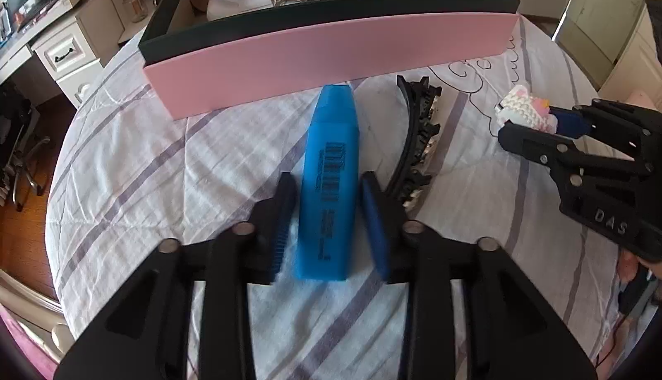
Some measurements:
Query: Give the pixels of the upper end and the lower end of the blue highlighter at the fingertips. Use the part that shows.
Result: x=340, y=83 and x=322, y=281
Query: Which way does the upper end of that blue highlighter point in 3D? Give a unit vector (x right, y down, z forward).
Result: x=0.09, y=-0.96, z=0.26
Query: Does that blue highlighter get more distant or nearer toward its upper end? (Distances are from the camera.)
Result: more distant
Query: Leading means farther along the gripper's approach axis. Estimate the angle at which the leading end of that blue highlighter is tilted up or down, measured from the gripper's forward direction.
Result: 43° up
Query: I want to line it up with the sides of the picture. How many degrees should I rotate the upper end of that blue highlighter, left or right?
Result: turn it 5° left
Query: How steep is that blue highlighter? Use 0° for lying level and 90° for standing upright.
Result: 7°
